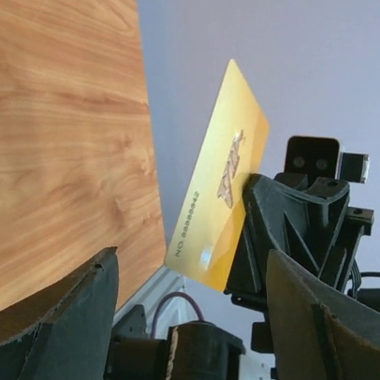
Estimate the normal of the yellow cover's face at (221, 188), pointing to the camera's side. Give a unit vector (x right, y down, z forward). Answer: (0.83, 0.13, -0.53)
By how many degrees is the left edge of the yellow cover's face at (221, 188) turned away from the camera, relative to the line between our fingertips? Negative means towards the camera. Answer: -57
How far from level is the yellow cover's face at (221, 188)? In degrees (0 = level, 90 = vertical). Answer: 20°.
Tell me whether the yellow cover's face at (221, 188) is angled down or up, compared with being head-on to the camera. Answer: Down.
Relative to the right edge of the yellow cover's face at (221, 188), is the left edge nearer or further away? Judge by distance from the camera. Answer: Nearer.
